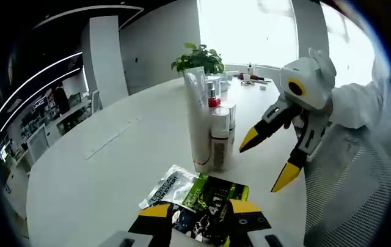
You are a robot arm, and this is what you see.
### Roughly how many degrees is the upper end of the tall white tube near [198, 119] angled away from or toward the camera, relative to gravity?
Away from the camera by 1 degree.

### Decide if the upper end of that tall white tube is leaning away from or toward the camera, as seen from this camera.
Toward the camera.

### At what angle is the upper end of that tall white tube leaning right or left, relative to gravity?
Left by 1 degree.

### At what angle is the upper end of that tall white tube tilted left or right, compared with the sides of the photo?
Left by 5 degrees.

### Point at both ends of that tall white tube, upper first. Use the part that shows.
[193, 67] and [203, 172]

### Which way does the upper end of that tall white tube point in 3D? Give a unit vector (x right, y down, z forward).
[-0.10, -0.88, -0.46]

